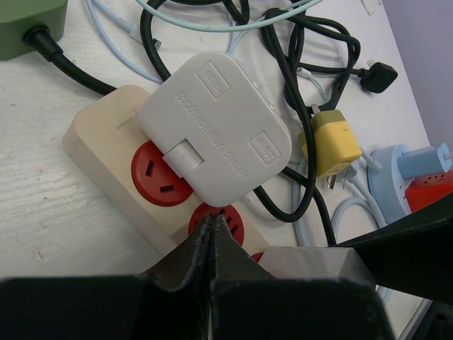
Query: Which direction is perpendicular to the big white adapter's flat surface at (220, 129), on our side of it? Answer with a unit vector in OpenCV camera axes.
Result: [-0.16, 0.25, -0.95]
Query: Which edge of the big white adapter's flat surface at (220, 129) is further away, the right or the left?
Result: Left
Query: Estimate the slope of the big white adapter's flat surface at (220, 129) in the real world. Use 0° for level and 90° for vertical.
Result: 53 degrees
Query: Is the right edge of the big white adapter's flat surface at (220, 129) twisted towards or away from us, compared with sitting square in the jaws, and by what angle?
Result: 10 degrees towards
